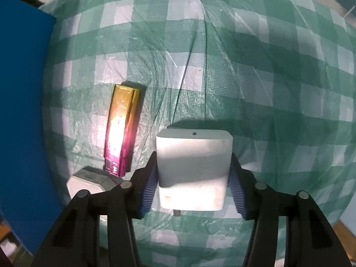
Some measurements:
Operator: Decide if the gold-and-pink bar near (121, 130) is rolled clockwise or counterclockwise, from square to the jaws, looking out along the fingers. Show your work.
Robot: Ends: upper (129, 85); lower (116, 176)
Axis, lower to upper (right, down, forward): [0.23, -0.93, -0.27]
Fingers: [0.09, -0.35, 0.93]
Result: Clockwise
